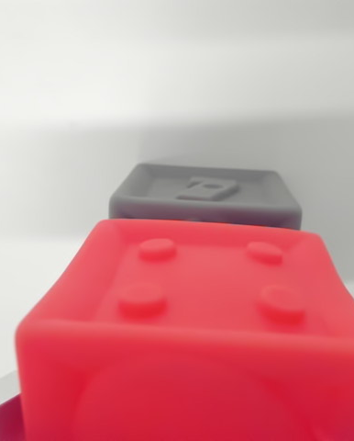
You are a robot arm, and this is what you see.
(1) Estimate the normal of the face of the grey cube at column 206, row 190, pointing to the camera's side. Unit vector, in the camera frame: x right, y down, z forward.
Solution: [0.03, -0.95, -0.32]
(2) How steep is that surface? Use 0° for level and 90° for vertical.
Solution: 88 degrees.
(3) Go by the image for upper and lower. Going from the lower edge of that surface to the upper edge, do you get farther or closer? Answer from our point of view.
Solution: Farther.
